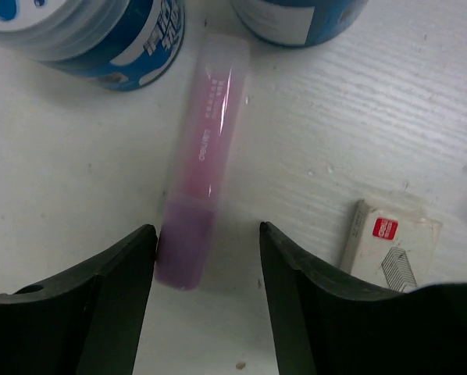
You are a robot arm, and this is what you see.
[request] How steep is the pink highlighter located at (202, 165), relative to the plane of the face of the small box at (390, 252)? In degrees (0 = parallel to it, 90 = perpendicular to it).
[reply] 7°
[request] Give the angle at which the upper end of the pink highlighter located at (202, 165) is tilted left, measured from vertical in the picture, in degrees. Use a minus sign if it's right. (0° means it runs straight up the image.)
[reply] -12
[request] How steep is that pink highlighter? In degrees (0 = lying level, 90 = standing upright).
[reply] 7°
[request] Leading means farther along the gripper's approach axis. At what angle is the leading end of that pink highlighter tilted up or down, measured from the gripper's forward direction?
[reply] 42° up
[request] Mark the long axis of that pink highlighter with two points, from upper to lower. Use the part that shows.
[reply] (228, 36) and (177, 288)
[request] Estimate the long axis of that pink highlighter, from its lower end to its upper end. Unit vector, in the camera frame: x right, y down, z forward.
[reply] x=0.20, y=-0.98, z=-0.02
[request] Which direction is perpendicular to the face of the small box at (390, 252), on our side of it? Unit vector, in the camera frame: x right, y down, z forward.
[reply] x=-0.10, y=0.12, z=-0.99
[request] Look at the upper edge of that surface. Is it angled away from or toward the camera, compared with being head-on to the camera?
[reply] toward
